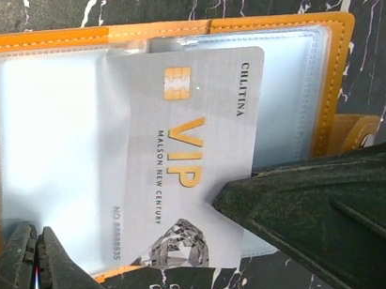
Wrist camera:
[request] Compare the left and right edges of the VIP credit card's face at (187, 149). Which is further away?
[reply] Right.
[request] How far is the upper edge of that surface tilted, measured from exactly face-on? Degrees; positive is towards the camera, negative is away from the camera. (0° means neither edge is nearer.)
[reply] 18
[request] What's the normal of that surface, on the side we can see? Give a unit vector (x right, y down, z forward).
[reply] [0.23, 0.29, -0.93]
